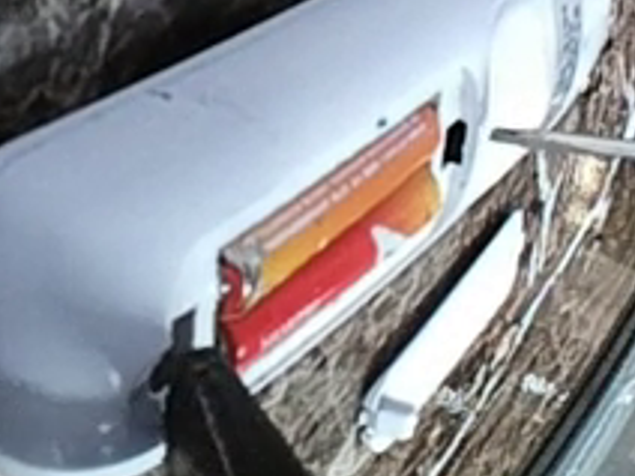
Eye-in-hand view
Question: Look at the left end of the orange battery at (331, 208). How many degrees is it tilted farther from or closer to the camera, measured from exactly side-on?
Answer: 45 degrees closer

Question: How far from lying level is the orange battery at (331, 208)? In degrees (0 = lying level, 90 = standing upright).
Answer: 1 degree

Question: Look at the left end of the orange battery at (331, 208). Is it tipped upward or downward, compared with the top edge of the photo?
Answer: Down

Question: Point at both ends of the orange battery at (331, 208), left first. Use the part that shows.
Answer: (214, 295) and (443, 116)

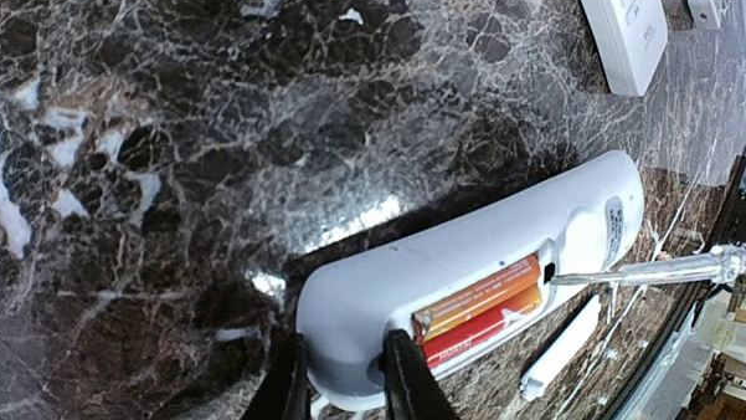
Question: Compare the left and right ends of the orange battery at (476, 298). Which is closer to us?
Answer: Left

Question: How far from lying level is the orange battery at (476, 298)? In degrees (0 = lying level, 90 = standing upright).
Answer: 4 degrees

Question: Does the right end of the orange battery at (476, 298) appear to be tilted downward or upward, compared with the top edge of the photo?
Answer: Up

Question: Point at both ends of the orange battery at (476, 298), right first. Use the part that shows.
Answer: (539, 263) and (410, 330)

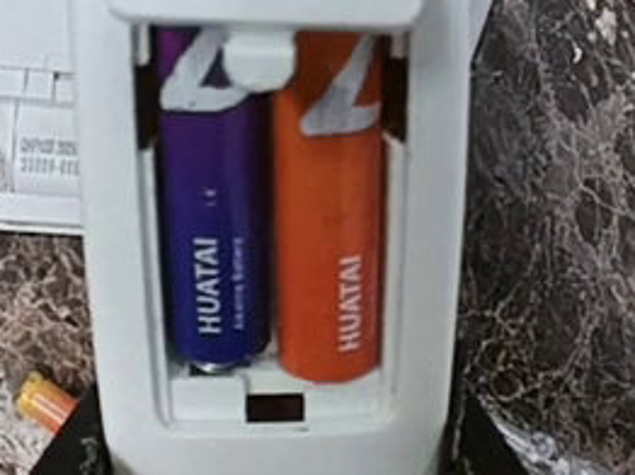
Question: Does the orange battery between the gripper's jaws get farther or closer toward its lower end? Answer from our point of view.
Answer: Farther

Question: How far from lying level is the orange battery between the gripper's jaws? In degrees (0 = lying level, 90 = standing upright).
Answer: 18 degrees

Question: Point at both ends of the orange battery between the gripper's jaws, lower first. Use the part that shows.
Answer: (330, 381) and (326, 33)

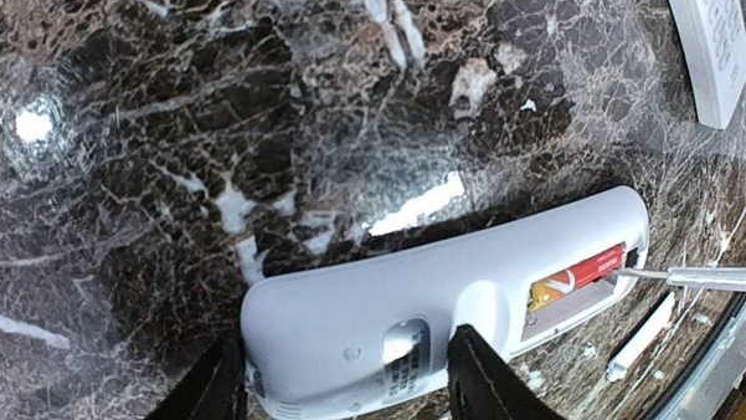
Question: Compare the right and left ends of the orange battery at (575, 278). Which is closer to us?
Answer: Left

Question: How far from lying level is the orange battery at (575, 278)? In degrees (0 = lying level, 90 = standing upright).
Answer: 2 degrees

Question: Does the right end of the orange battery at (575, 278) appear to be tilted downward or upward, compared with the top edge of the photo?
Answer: Up

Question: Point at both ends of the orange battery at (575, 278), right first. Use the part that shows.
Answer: (625, 252) and (524, 301)

